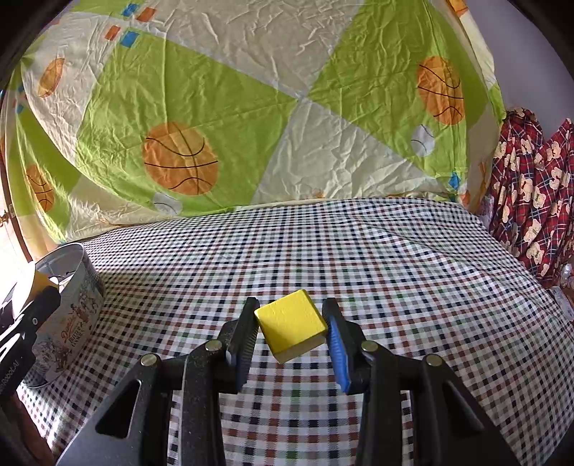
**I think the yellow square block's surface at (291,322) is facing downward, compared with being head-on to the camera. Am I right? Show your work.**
Normal (right, down, forward): (-0.12, -0.63, -0.77)
Result: No.

